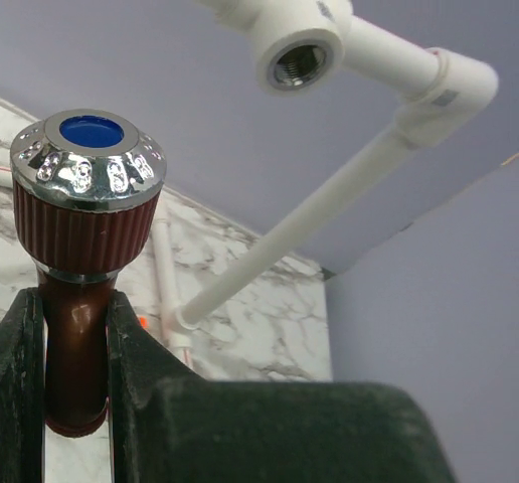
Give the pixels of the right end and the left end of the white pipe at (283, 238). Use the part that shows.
(404, 136) and (181, 324)

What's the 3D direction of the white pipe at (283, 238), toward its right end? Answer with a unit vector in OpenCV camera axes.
(0.58, -0.55, -0.60)

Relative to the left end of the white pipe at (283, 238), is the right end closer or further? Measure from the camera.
Closer.

